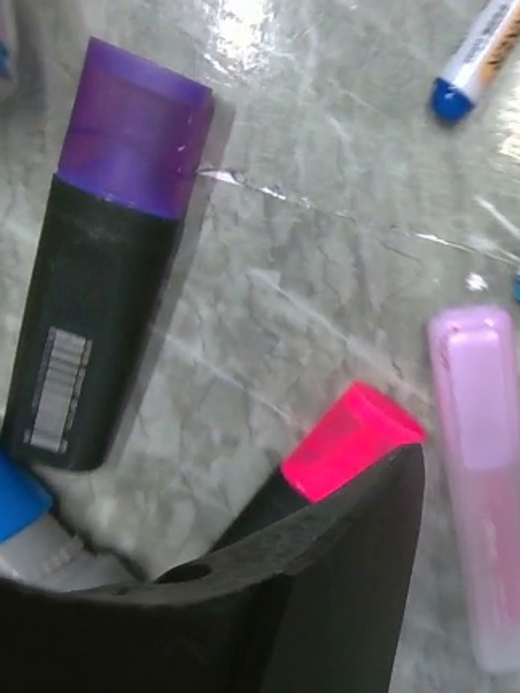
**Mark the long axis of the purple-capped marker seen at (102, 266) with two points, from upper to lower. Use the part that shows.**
(154, 63) and (50, 467)

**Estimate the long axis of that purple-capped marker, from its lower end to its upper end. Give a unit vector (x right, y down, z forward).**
x=0.28, y=-0.90, z=-0.32

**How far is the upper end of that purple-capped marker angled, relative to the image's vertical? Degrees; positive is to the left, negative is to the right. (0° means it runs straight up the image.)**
-14

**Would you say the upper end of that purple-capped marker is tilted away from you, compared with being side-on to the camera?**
no

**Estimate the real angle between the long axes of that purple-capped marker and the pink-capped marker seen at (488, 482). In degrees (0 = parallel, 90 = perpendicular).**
29 degrees

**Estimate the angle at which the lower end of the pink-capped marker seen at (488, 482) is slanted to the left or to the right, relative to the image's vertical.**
right by 7 degrees

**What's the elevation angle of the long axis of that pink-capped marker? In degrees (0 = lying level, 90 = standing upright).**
4 degrees

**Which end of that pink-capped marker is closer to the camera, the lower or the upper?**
upper

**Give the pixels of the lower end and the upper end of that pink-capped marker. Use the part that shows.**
(511, 670) and (466, 307)

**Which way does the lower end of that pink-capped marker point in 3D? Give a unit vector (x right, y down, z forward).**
x=0.21, y=0.94, z=0.25

